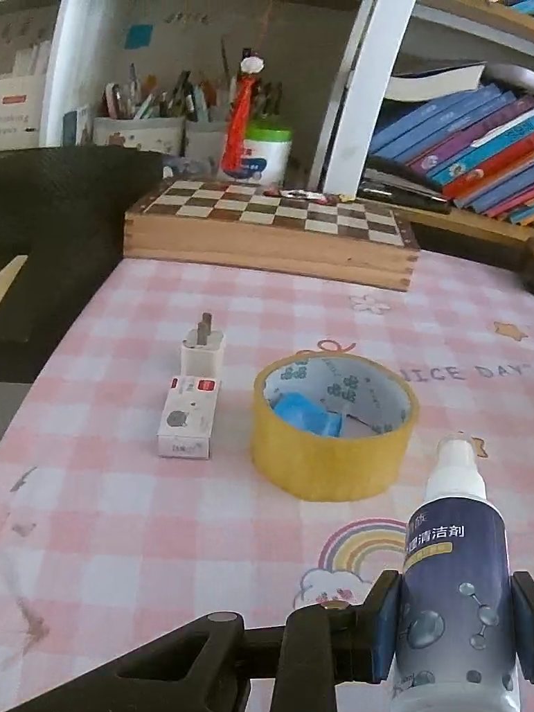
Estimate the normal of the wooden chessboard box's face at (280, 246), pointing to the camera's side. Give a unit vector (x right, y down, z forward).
(-0.06, 0.43, -0.90)

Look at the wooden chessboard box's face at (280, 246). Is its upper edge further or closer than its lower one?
Closer.

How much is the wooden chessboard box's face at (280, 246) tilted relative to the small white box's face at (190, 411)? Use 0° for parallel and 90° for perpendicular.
81 degrees.

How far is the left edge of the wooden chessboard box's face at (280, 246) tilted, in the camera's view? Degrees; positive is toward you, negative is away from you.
-3

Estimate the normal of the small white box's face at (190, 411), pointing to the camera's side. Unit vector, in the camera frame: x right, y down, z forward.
(0.10, -0.82, -0.56)

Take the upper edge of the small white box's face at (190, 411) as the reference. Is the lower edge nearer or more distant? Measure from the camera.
Nearer.

